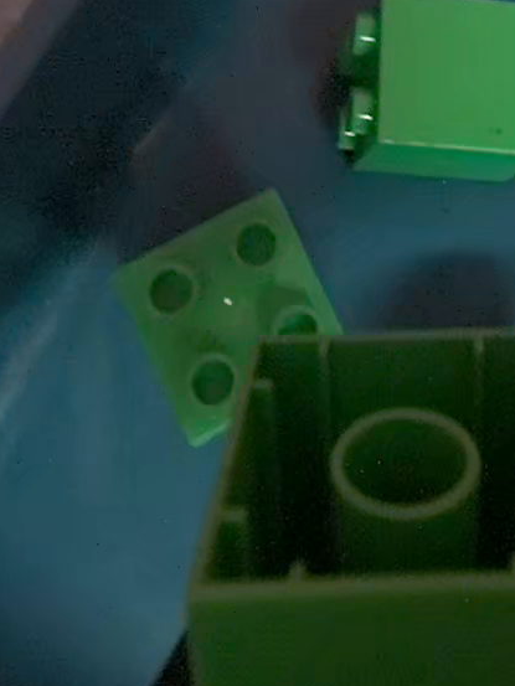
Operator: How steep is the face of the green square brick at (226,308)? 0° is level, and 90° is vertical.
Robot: 7 degrees
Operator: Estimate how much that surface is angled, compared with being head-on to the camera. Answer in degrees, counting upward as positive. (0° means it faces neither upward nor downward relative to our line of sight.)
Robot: -1
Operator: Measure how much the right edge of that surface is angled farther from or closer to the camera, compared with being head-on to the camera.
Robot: Closer by 5 degrees
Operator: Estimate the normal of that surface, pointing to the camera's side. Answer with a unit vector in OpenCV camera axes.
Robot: x=-0.05, y=0.05, z=-1.00
